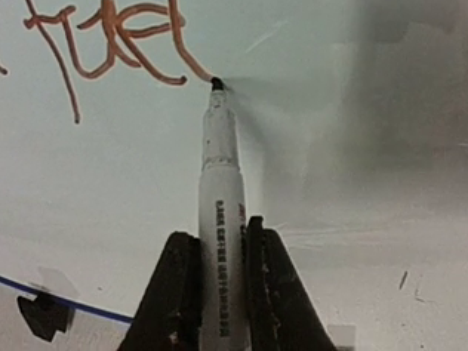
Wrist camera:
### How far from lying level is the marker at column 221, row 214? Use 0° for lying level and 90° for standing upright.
32 degrees

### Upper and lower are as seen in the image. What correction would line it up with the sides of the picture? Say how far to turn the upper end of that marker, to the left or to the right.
turn it right by 2 degrees

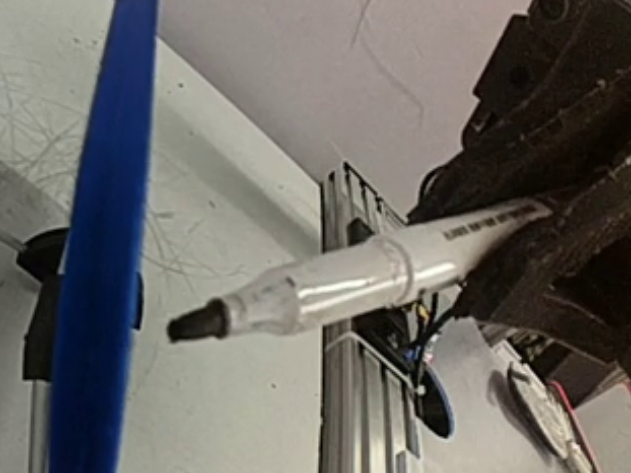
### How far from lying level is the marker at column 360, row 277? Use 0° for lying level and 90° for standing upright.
26 degrees

